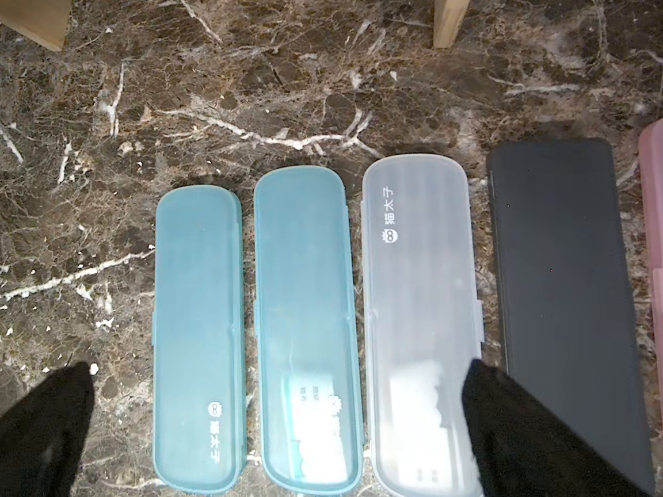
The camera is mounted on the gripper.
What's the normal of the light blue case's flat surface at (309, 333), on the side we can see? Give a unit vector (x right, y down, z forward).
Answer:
(-0.10, 0.02, -0.99)
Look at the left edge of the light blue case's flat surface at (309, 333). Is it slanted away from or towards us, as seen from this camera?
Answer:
Away
